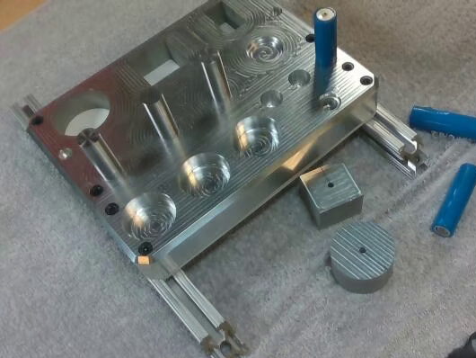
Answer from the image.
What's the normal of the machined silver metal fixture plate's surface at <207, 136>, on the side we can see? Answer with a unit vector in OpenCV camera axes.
x=-0.16, y=-0.53, z=-0.83
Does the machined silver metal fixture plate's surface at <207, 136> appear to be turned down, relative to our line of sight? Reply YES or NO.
NO
